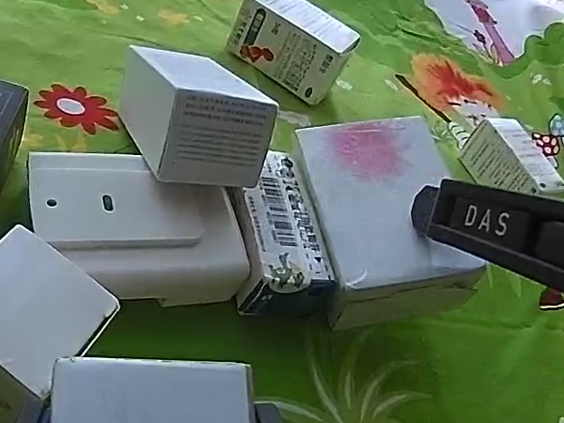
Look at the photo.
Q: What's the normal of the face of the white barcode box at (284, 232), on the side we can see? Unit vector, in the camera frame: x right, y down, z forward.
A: x=0.40, y=-0.62, z=-0.67
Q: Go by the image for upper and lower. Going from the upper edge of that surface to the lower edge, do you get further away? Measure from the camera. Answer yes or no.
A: no
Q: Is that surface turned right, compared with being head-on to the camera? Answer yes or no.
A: yes
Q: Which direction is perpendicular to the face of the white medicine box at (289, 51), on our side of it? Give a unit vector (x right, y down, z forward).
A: x=-0.44, y=0.50, z=-0.75
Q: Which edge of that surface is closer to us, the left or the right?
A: right
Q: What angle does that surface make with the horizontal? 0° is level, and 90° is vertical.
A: 89 deg
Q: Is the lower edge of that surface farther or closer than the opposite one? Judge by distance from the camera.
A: farther
